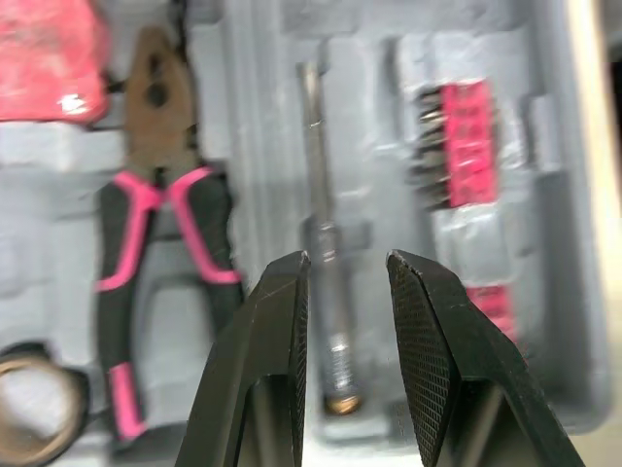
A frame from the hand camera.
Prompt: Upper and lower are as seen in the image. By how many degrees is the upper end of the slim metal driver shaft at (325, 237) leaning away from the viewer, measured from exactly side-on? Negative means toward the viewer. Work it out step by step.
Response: Ends: upper (308, 62); lower (344, 414)
Axis, lower to upper (right, down, forward): (-0.10, -0.99, 0.02)
Result: 1

